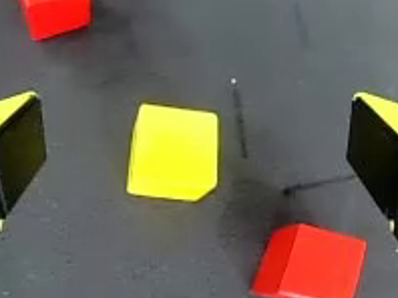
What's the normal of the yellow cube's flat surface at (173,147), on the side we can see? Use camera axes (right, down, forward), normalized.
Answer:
(0.19, -0.28, -0.94)
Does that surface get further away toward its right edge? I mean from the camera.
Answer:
Yes.
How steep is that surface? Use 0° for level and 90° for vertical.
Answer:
1 degree.
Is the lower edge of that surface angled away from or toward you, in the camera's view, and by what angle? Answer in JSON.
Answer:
{"direction": "toward", "degrees": 16}
